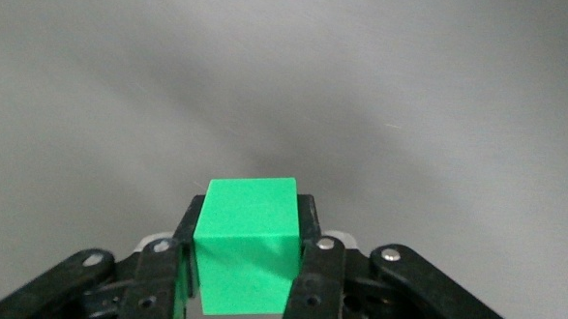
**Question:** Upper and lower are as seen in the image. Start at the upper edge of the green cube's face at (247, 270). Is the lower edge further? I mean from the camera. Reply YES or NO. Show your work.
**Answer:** Normal (right, down, forward): [0.03, 0.46, -0.89]
Result: YES

